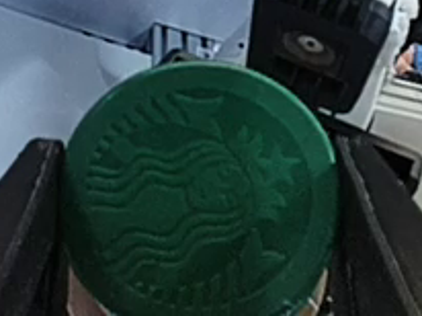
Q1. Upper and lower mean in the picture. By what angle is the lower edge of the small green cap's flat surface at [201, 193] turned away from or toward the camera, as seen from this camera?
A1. Away by 10 degrees

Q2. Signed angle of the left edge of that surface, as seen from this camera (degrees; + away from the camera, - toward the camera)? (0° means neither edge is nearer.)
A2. 1

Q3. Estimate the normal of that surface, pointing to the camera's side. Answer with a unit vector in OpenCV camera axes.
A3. (-0.01, 0.13, -0.99)

